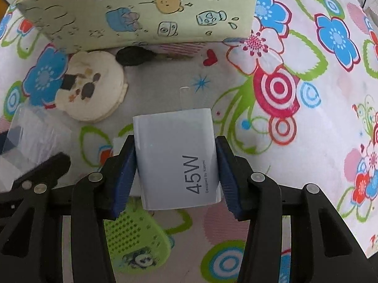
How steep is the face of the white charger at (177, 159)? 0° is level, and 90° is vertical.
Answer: 3 degrees
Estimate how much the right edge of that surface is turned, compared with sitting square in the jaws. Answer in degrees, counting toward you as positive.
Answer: 4
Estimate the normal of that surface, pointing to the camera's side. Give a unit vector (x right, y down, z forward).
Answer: (-0.01, 0.00, -1.00)
